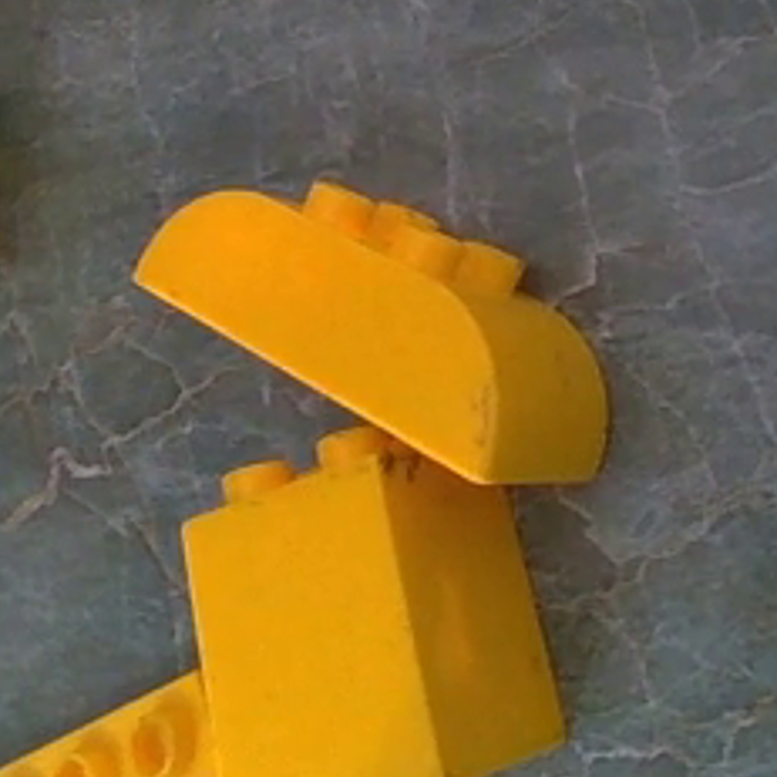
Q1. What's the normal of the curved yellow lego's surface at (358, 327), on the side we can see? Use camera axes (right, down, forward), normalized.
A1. (-0.55, -0.07, -0.83)

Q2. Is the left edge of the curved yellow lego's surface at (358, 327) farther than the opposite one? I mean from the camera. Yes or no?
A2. yes

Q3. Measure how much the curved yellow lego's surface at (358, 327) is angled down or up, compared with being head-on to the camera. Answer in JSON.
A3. {"direction": "up", "degrees": 8}

